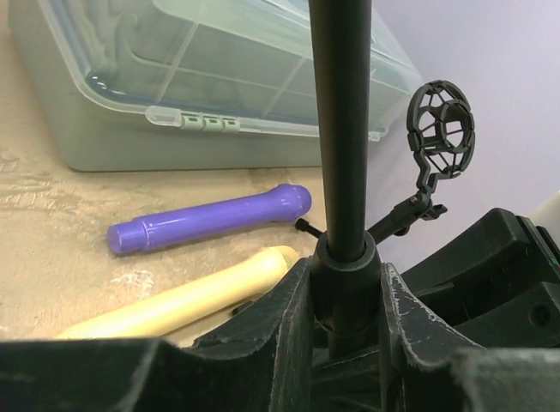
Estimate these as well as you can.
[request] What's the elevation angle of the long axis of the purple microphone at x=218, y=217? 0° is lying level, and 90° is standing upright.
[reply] 3°
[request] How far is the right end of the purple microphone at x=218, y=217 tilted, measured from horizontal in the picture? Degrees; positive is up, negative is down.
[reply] 13
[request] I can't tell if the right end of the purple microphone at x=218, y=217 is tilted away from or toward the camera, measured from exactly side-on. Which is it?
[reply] away
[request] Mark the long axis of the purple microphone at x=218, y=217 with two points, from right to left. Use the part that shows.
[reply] x=310, y=196 and x=108, y=243
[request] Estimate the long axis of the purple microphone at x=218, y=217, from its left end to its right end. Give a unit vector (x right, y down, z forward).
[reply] x=0.73, y=-0.18, z=0.66
